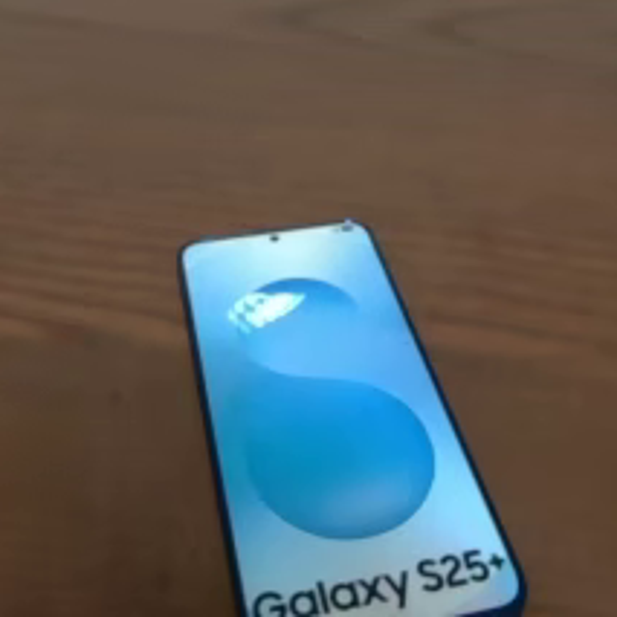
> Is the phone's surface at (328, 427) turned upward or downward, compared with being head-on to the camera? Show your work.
Normal (right, down, forward): x=0.04, y=-0.71, z=-0.70
Result: Up.
